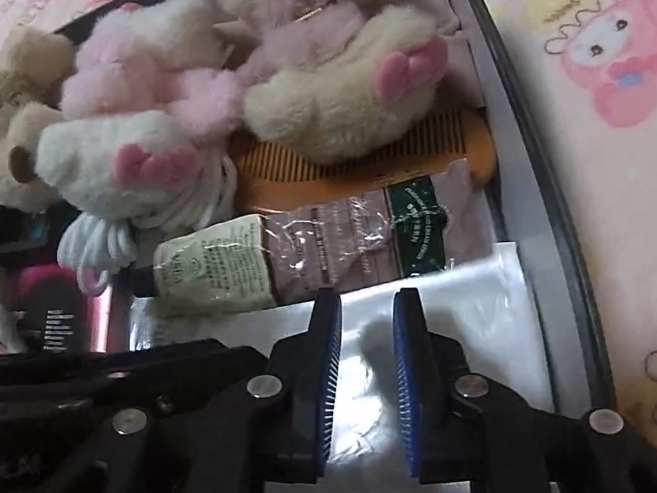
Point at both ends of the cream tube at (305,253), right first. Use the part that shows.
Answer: (479,210) and (130,289)
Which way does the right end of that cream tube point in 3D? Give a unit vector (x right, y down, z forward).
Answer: x=0.96, y=-0.22, z=-0.19
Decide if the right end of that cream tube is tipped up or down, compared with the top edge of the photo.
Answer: Up
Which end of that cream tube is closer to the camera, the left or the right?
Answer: Right
